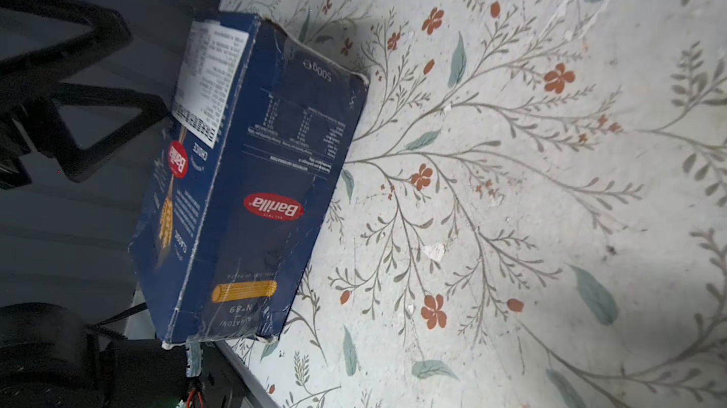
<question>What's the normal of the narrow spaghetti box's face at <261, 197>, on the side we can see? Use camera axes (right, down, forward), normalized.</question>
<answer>(0.52, 0.32, -0.79)</answer>
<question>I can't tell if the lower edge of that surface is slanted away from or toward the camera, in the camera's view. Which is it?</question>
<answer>away</answer>
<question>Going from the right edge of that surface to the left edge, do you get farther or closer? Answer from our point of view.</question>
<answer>closer</answer>
